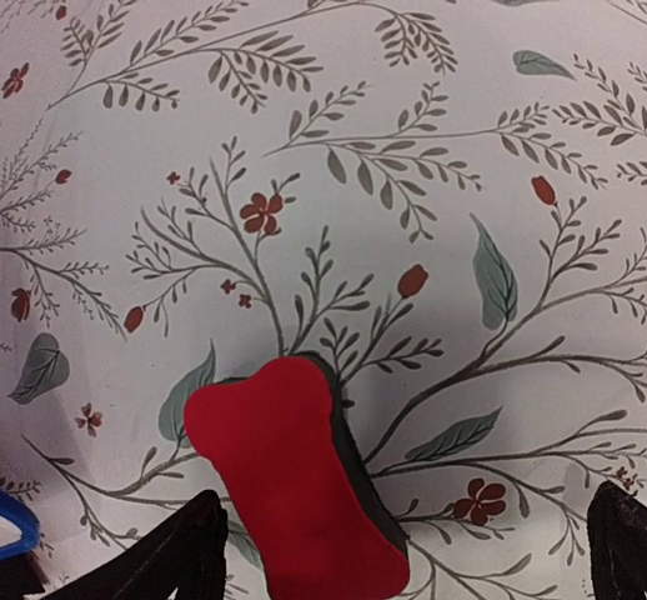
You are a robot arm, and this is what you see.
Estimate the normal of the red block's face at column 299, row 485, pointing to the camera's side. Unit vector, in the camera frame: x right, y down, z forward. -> x=-0.11, y=-0.09, z=-0.99
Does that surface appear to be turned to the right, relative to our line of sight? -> No
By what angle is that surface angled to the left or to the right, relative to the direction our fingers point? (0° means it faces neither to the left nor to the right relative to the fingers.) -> 6 degrees right
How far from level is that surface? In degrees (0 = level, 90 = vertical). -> 1 degree
